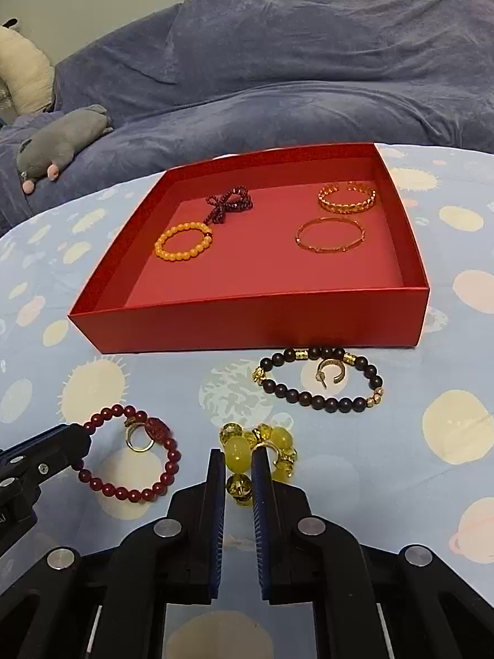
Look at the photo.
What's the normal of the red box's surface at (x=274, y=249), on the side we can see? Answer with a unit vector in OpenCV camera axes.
[-0.24, -0.63, -0.74]
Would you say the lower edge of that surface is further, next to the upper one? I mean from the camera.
No
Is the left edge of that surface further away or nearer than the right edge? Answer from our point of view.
Further away
